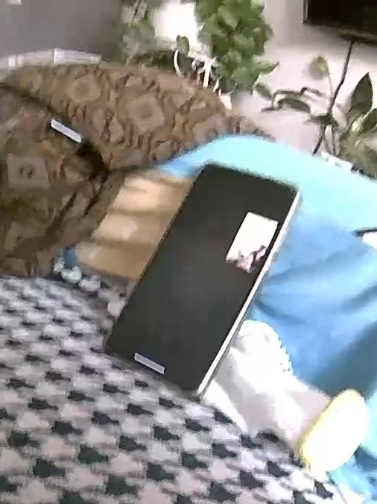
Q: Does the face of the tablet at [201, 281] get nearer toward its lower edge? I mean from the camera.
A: Yes
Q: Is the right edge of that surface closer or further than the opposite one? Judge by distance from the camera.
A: Closer
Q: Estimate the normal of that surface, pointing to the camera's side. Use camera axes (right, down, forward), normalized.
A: [-0.29, -0.53, -0.80]
